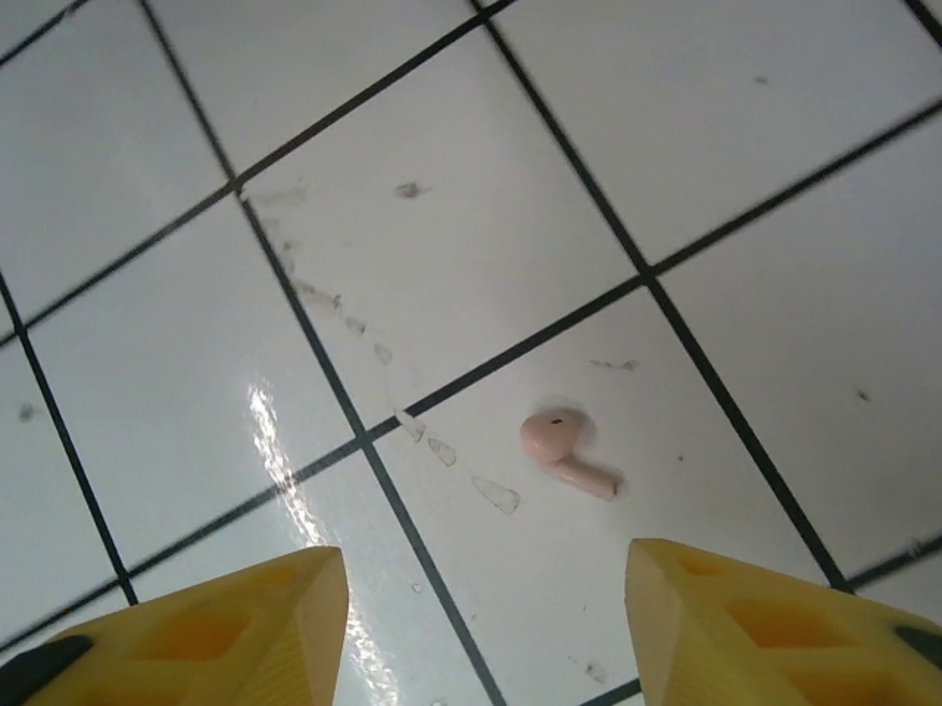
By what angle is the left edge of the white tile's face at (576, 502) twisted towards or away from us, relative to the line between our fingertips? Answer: Away from us by 11°.
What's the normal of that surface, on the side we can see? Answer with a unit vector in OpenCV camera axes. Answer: [-0.20, -0.08, -0.98]
